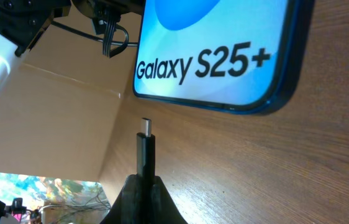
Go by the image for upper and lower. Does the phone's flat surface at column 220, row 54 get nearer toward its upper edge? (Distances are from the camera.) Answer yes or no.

no

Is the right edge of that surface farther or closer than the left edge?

closer

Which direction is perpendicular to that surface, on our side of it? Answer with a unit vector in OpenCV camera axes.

x=-0.78, y=-0.10, z=-0.62

